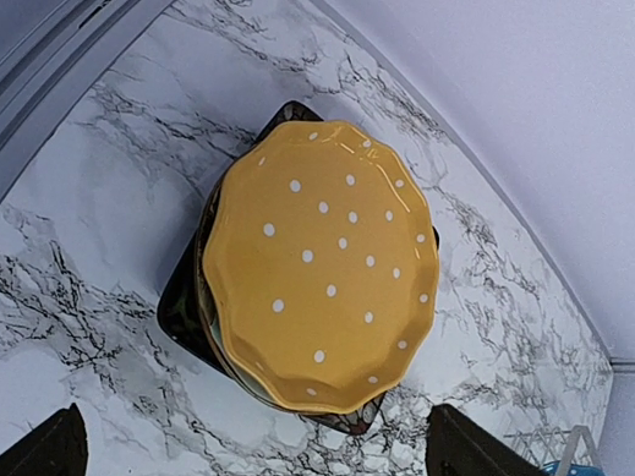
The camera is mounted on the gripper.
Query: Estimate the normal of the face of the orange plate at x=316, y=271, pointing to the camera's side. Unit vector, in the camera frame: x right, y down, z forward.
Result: (0.60, -0.08, -0.80)
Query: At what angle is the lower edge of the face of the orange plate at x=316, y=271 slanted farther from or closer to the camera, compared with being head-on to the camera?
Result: Closer to the camera by 1°
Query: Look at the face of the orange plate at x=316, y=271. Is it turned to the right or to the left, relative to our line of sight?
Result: To the right
